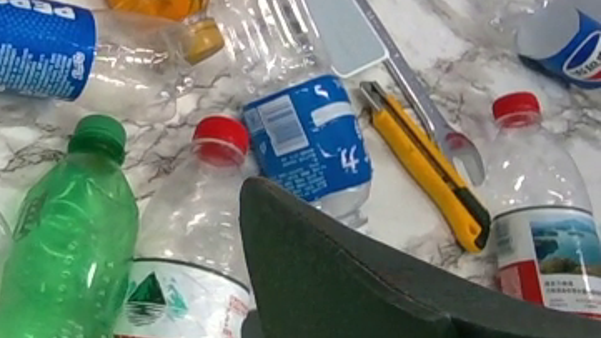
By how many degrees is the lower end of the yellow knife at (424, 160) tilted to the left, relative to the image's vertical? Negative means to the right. -38
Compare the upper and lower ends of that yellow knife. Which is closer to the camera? The upper end.
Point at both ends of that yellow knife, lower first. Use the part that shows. (490, 245) and (363, 83)
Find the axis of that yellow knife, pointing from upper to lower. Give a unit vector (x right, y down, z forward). x=0.58, y=0.81, z=0.10
